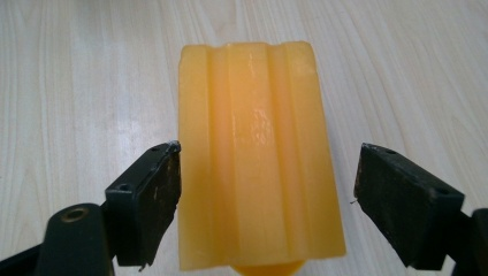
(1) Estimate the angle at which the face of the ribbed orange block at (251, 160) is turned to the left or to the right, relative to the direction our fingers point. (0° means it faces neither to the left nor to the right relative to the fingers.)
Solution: 3 degrees left
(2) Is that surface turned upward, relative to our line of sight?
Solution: Yes
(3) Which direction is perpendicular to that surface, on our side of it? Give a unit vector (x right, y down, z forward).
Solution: (-0.03, -0.28, -0.96)
